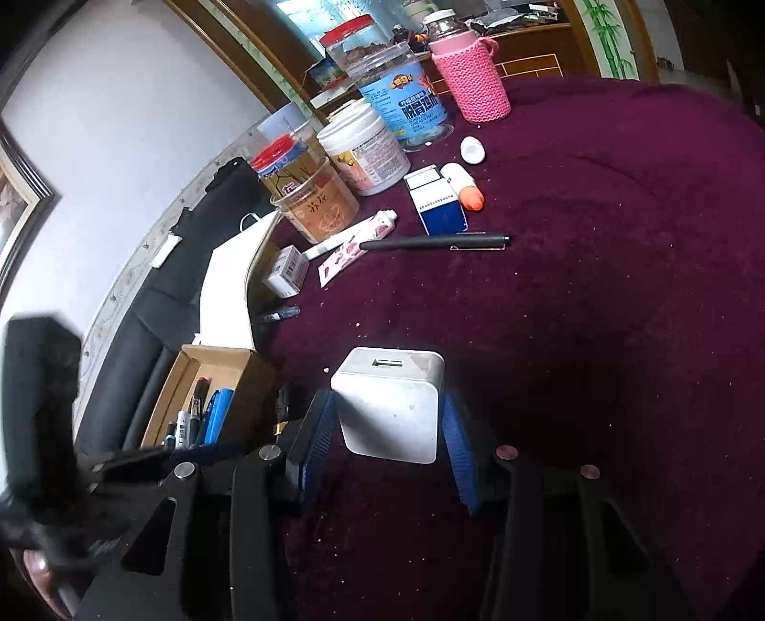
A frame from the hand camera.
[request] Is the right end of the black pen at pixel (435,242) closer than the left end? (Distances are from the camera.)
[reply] Yep
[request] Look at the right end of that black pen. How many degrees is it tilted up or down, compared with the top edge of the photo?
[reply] 1 degree up
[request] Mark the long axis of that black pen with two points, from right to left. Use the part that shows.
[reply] (512,242) and (359,246)
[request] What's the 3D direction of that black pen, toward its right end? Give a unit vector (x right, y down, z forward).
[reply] x=0.78, y=0.09, z=-0.62
